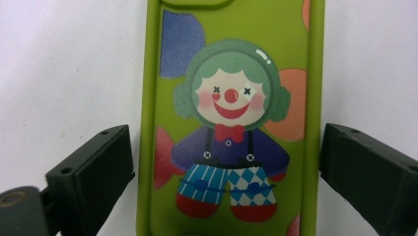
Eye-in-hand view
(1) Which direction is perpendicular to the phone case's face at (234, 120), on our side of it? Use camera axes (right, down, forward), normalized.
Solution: (-0.07, -0.02, -1.00)
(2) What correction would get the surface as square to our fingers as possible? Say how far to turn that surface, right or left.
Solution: turn it 4 deg right
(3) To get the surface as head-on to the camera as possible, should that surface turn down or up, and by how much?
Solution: 0 deg
